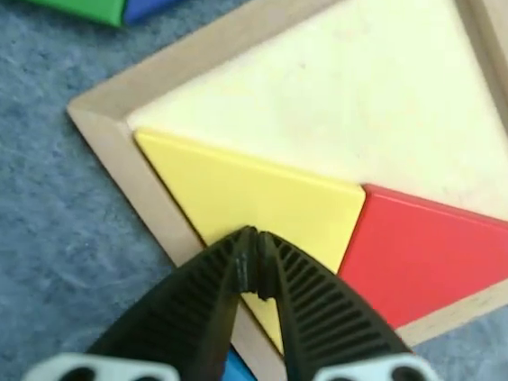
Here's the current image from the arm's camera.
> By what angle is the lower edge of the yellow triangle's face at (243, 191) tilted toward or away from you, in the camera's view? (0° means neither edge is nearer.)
away by 24°
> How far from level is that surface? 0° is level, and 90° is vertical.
4°
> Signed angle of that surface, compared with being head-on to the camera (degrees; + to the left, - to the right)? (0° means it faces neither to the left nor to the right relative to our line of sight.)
4
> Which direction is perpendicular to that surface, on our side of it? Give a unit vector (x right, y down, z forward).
x=-0.04, y=0.40, z=-0.92
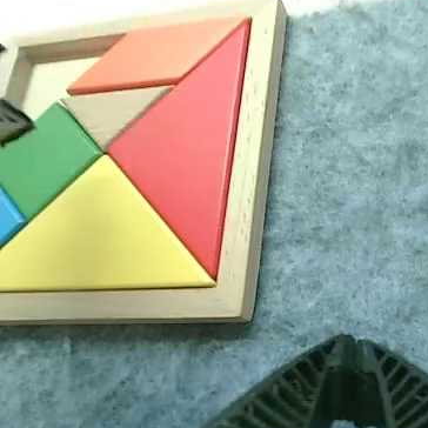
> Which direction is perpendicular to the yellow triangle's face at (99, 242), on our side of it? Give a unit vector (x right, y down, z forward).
x=-0.48, y=-0.35, z=-0.80
